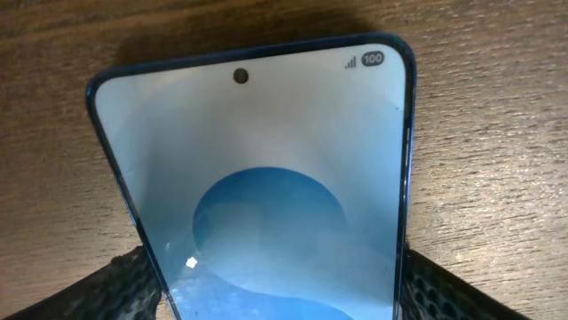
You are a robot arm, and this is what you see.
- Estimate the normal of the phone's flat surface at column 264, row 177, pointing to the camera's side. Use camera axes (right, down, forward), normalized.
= [-0.03, 0.40, -0.92]
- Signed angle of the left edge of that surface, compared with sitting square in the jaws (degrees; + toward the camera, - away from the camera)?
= -1
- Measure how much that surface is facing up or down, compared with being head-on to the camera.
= down by 27°
